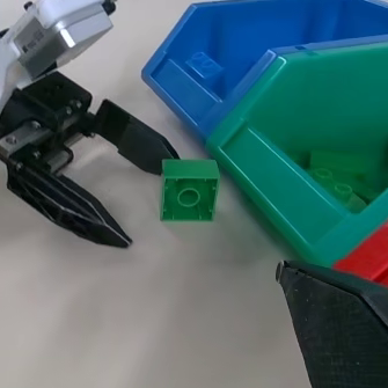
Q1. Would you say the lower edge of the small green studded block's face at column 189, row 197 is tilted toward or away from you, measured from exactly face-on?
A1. away

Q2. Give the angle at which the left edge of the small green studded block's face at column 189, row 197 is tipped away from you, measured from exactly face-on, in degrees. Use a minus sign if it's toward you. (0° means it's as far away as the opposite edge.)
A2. -5

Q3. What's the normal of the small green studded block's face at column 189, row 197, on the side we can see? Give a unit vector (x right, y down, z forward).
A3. x=0.08, y=0.59, z=-0.80

